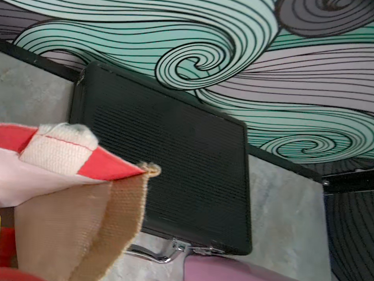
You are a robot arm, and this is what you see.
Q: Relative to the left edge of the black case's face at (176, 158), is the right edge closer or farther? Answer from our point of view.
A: Farther.
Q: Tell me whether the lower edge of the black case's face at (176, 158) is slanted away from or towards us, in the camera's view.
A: Towards.
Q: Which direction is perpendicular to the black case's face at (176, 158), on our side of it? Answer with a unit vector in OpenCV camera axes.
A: (0.71, -0.28, -0.64)
